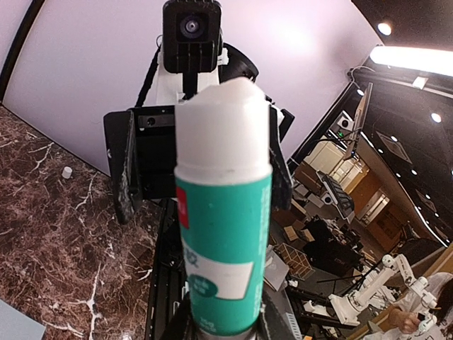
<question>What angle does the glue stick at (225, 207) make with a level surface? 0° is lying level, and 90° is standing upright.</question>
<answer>52°</answer>
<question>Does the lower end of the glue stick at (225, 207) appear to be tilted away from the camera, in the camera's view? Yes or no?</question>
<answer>Yes</answer>
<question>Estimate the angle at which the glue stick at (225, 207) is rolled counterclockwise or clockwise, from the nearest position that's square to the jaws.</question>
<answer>0°</answer>
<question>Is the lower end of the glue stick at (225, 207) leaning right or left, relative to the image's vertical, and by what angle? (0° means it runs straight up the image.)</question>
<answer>1° right</answer>
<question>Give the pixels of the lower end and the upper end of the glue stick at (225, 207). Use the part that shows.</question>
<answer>(228, 336) and (221, 78)</answer>
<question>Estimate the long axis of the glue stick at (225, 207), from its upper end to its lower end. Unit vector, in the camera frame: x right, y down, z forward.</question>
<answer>x=0.02, y=0.96, z=0.28</answer>
